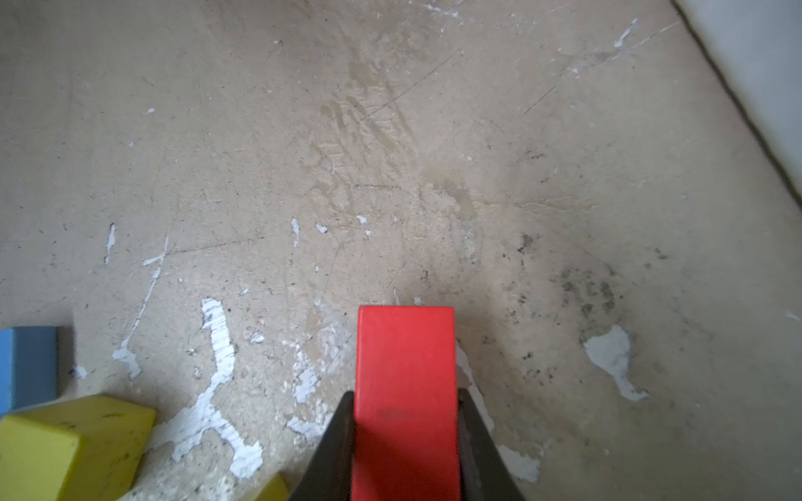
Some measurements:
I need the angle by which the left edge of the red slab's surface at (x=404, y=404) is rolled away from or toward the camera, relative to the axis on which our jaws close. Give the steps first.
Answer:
Normal (right, down, forward): [-0.04, -0.22, -0.97]
Line between the fingertips: [1.00, 0.00, 0.01]
Result: Away from the camera by 3°.
